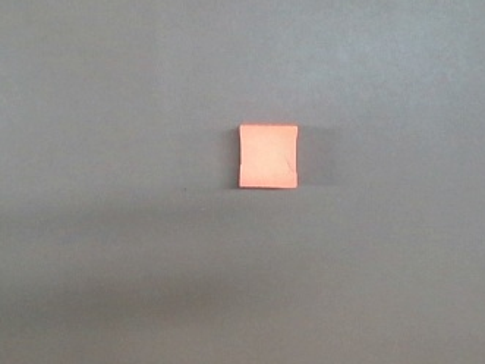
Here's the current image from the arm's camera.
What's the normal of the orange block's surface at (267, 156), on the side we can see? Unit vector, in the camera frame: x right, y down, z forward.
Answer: [-0.10, 0.05, -0.99]
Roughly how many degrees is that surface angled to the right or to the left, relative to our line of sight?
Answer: 3° to the left.
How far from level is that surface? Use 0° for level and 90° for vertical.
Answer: 5°.
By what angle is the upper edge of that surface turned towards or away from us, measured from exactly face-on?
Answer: 0°.
